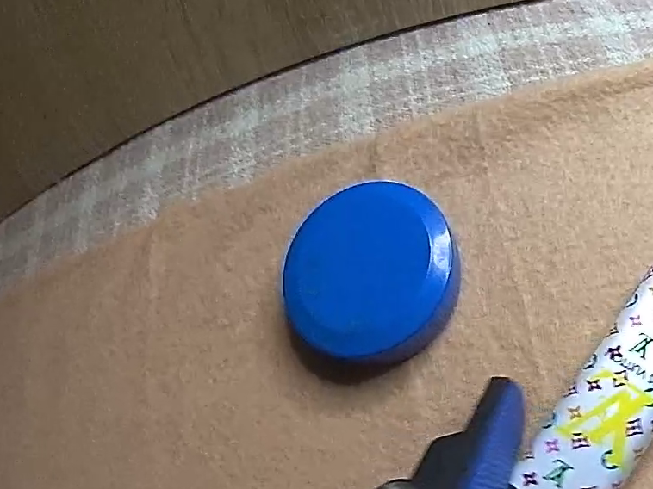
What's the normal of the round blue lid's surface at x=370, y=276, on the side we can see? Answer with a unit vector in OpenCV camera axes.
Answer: [-0.39, -0.43, -0.81]
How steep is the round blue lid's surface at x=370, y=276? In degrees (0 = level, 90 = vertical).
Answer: 3°.
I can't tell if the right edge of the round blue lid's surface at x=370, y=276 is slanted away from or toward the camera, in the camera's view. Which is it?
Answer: Toward.
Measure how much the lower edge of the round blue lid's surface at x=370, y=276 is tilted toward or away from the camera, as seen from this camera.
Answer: 23° toward.
